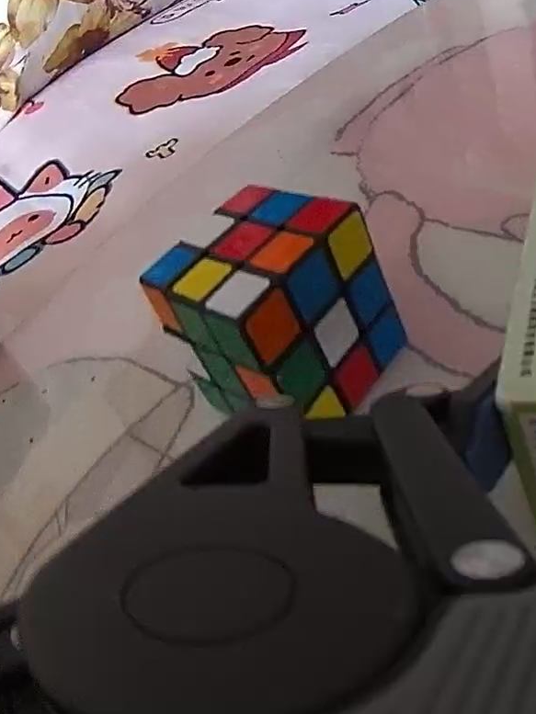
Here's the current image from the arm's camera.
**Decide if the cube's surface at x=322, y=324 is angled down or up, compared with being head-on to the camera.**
Down.

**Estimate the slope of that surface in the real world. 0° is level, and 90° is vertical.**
89 deg.

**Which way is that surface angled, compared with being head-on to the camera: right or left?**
Right.

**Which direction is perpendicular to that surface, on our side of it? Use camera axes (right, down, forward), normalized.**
(0.66, 0.25, -0.71)

